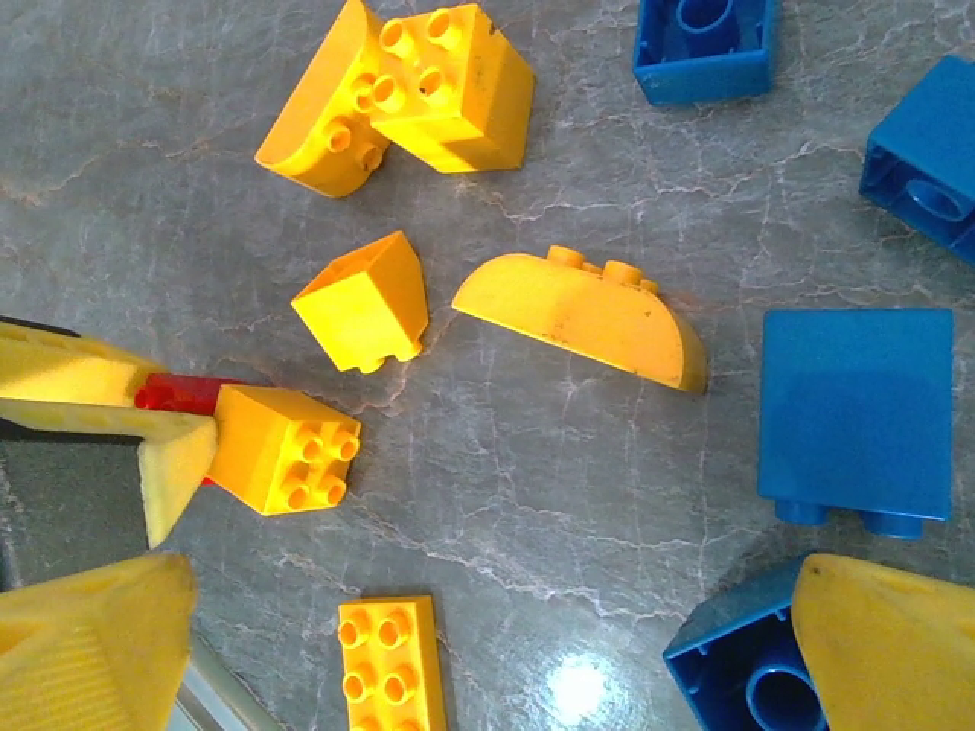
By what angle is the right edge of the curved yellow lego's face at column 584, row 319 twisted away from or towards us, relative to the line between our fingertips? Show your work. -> Normal (right, down, forward): (-0.49, -0.09, -0.87)
Line between the fingertips: (1.00, 0.00, -0.01)
Result: 29° towards us
